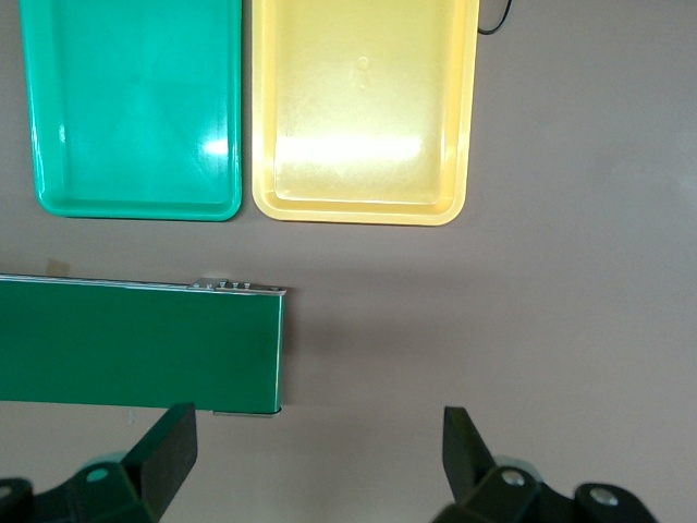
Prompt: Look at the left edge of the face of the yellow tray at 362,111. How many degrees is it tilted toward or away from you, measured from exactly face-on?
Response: toward by 3 deg

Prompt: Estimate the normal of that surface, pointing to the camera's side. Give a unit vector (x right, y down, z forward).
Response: (0.02, 0.15, -0.99)

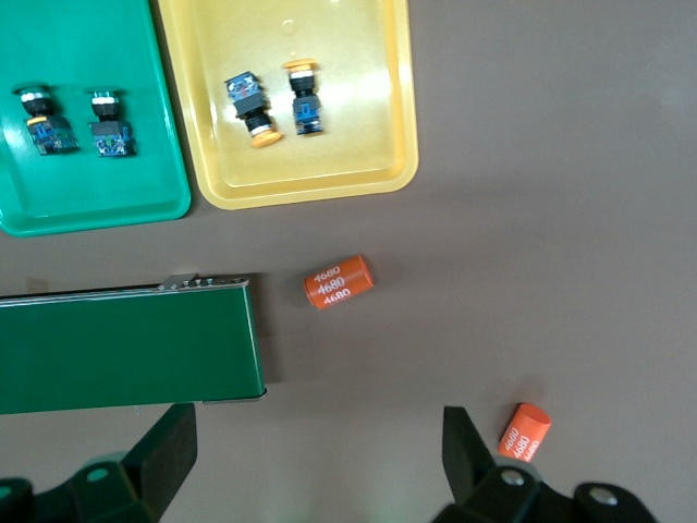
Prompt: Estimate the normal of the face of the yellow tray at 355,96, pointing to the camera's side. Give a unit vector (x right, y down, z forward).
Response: (-0.03, 0.28, -0.96)

